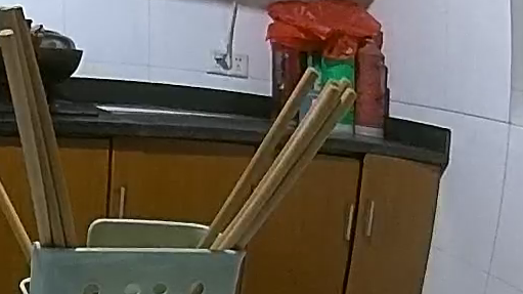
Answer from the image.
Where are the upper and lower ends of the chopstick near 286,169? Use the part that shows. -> 346,82 and 222,255
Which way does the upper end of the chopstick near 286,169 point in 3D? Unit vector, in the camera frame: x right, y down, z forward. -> x=0.59, y=-0.80, z=-0.15
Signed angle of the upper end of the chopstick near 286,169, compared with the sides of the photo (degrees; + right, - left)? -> 36
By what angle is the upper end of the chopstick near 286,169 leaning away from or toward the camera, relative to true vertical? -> 5° toward
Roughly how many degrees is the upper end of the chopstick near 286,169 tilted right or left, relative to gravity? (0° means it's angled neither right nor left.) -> 29° right
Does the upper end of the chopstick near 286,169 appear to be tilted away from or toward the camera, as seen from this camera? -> toward
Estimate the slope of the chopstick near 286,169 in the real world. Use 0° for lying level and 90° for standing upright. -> 61°
